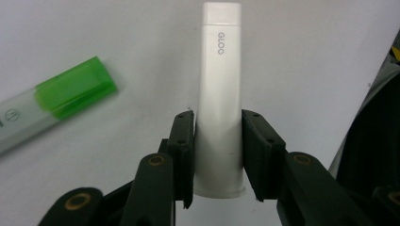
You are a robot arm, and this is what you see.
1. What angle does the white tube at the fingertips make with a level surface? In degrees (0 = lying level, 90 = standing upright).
3 degrees
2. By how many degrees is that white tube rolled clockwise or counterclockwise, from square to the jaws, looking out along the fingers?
0 degrees
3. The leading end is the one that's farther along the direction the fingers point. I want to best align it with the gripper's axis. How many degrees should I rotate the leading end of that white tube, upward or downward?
turn it 69 degrees down
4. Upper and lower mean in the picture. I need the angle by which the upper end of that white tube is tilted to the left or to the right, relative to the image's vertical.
0 degrees
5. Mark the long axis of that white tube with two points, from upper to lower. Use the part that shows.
x=218, y=2 and x=220, y=198
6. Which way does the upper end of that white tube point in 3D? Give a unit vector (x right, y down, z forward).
x=0.00, y=-1.00, z=0.07
